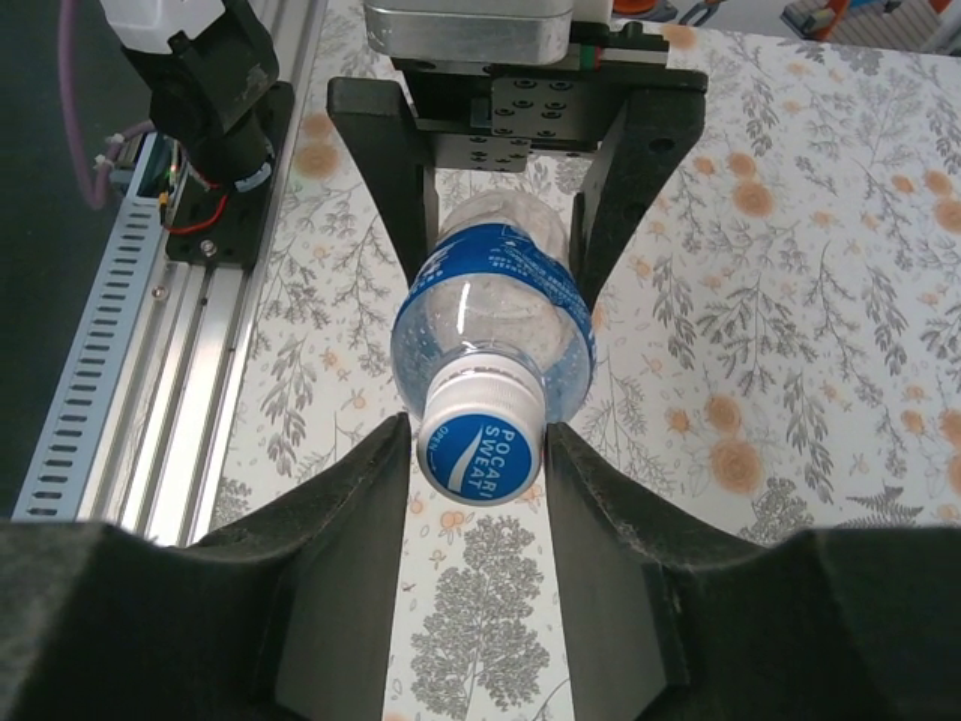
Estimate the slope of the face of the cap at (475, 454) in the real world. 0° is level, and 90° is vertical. 46°.
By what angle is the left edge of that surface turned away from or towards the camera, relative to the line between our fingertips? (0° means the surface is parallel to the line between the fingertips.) Away by 2°.
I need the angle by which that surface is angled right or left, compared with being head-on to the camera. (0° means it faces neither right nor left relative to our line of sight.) Left by 3°.
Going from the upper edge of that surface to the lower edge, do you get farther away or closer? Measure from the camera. Farther away.
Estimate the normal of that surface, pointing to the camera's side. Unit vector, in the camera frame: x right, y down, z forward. (-0.04, 0.39, -0.92)
